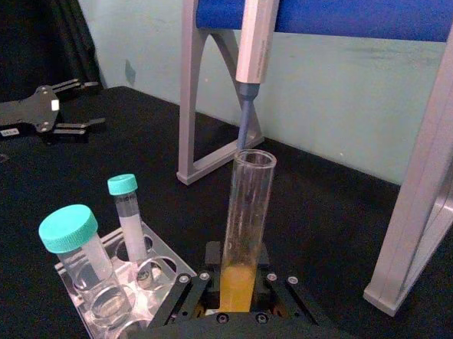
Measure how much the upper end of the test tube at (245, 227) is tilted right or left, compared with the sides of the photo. 7 degrees right
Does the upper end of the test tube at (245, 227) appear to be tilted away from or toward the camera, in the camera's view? toward
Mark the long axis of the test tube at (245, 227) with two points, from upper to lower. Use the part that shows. (255, 149) and (235, 313)
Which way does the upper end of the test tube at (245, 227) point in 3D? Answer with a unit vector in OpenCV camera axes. x=0.08, y=-0.91, z=-0.41
